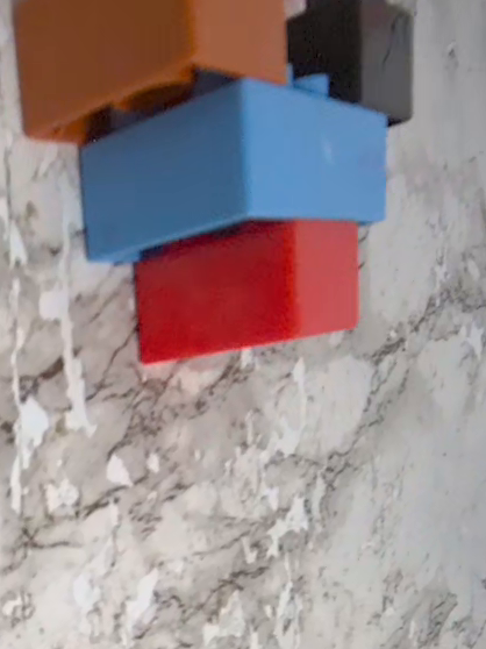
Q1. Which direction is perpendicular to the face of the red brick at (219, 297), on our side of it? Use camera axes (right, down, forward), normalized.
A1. [-0.41, 0.13, -0.90]

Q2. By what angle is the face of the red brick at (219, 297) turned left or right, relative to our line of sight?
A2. 26 deg left

